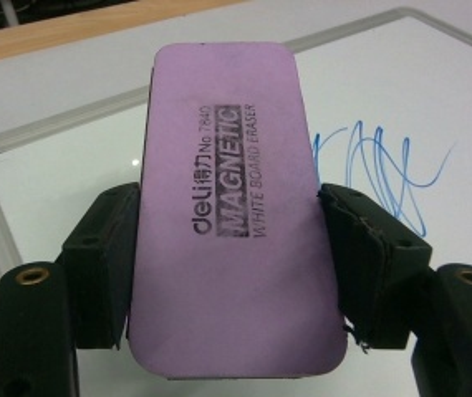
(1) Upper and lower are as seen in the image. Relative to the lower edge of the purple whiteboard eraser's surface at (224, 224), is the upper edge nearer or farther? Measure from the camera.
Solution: farther
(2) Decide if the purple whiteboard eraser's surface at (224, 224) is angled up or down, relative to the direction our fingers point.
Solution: up
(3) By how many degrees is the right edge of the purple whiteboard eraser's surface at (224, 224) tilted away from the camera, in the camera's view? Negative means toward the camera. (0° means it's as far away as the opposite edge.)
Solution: 4
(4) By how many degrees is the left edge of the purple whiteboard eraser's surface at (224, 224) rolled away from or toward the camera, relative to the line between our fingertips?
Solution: away from the camera by 1°
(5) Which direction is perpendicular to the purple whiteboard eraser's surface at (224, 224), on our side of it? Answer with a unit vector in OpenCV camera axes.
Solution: x=0.09, y=-0.42, z=-0.90
